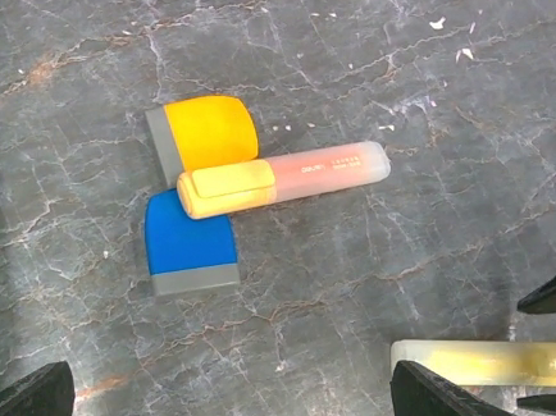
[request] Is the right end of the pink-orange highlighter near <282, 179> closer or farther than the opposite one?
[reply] farther
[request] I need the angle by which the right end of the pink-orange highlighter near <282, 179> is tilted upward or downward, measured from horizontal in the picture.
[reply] 12 degrees up
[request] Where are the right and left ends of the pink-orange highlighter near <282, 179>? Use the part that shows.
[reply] <389, 157> and <179, 201>
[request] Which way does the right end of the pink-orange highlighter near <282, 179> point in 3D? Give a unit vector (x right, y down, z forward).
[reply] x=0.84, y=-0.19, z=0.51
